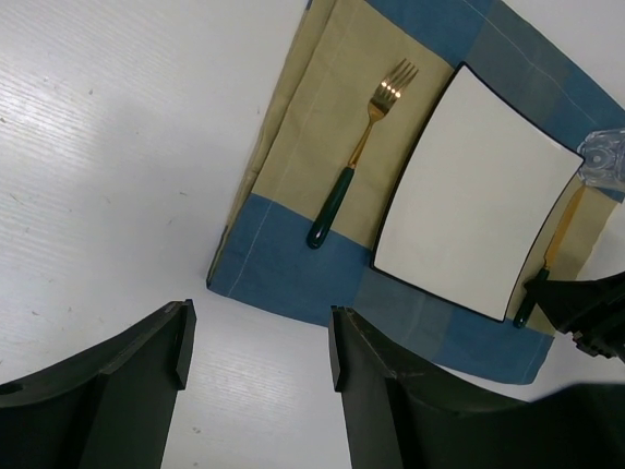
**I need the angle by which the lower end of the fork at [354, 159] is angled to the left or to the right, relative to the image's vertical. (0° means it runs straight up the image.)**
Left by 26 degrees

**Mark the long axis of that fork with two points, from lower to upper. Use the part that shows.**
[311, 247] and [404, 58]

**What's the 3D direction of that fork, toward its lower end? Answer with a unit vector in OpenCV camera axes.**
(-0.44, 0.90, -0.05)

